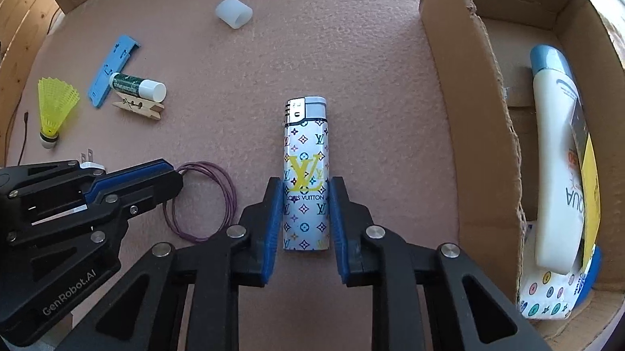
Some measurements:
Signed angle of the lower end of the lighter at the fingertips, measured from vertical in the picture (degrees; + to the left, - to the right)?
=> 1
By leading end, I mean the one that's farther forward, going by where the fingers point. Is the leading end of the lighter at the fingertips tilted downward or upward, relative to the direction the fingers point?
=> Up.
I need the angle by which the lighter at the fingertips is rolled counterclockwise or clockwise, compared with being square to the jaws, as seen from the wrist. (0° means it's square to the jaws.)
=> 1 deg CW.
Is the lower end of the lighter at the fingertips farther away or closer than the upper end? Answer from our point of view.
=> Closer.
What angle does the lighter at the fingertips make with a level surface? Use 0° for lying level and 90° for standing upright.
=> 2 deg.
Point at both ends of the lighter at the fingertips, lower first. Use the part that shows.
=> column 303, row 250 and column 306, row 96
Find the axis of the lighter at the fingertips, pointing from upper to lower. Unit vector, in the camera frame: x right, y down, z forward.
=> x=-0.01, y=0.99, z=-0.16
